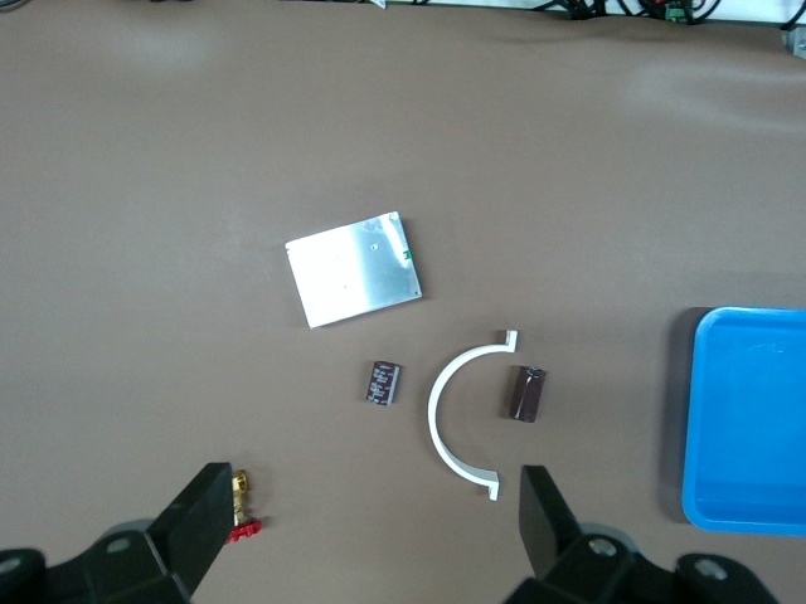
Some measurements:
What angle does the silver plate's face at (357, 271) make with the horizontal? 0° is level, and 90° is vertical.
2°.
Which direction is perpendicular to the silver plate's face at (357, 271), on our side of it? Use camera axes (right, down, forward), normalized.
x=0.01, y=0.04, z=-1.00
